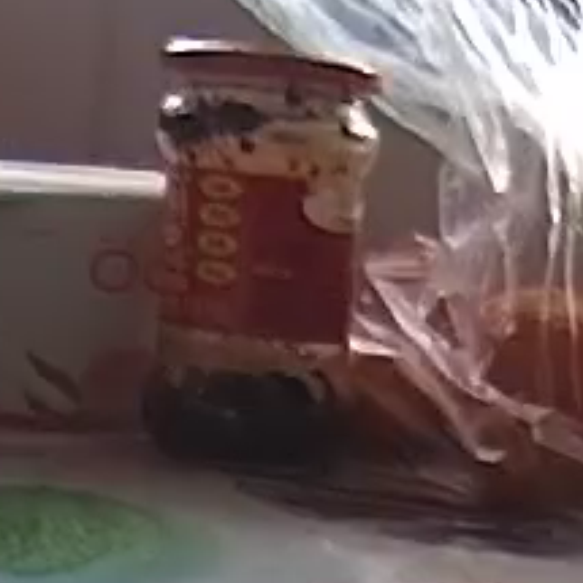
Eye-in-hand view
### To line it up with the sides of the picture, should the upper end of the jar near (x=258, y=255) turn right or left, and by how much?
Turn it left by 5 deg.

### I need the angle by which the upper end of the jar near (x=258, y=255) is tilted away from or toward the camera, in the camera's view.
Toward the camera by 4 deg.

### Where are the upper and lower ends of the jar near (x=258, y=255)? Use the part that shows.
(x=276, y=46) and (x=236, y=467)

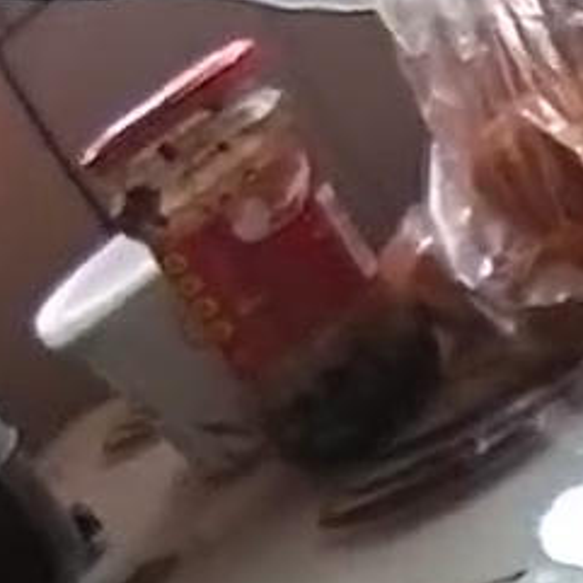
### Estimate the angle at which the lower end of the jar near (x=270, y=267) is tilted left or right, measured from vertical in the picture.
Right by 33 deg.

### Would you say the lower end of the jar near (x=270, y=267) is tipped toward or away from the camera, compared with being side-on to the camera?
Away from the camera.

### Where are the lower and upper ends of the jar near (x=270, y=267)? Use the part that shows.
(x=389, y=444) and (x=158, y=90)

